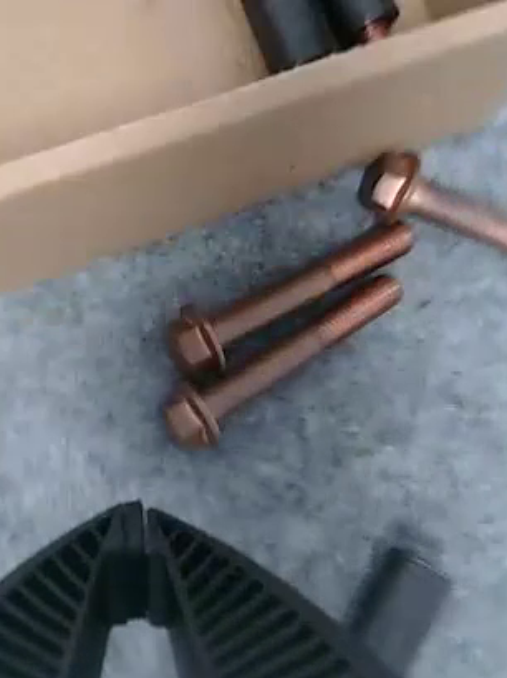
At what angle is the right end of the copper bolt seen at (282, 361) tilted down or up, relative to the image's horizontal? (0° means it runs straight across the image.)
up by 33 degrees

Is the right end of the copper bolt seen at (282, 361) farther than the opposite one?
yes

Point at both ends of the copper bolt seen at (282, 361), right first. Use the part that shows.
(400, 284) and (171, 433)

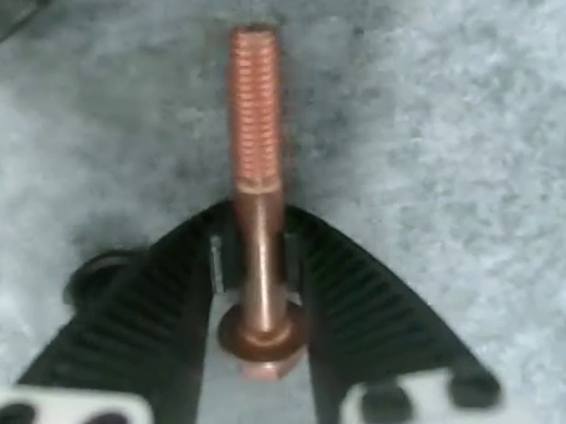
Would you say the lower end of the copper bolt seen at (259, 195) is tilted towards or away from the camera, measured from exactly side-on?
away from the camera

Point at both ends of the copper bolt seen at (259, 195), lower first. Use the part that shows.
(265, 379) and (253, 25)

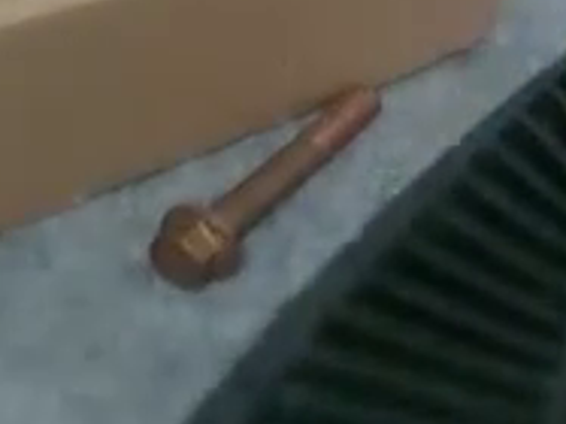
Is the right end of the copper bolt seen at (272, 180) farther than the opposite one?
yes

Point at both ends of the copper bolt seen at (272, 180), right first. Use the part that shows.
(376, 92) and (161, 276)

